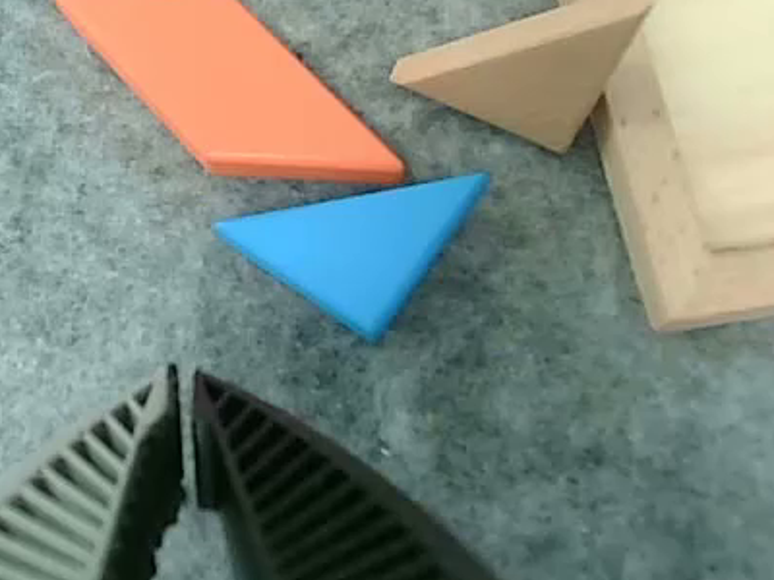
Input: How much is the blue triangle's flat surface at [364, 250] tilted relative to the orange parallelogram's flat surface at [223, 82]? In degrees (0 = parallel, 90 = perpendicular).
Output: 1 degree
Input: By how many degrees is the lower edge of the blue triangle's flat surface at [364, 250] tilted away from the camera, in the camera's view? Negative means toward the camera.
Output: -16
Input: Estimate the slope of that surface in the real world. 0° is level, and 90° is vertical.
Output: 1 degree
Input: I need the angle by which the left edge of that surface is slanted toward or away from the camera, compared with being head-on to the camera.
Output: 1 degree toward the camera
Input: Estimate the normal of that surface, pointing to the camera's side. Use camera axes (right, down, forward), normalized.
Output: (0.05, -0.23, -0.97)
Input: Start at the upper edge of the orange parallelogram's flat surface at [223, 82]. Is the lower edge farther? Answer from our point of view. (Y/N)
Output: N
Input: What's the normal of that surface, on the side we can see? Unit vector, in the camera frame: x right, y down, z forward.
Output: (0.07, -0.24, -0.97)
